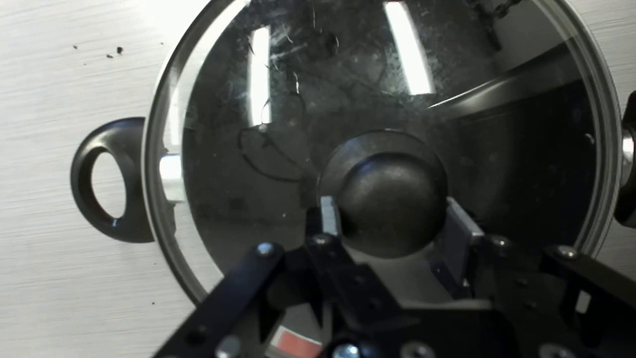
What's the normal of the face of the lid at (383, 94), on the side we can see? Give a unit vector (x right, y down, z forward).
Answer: [-0.04, 0.19, -0.98]
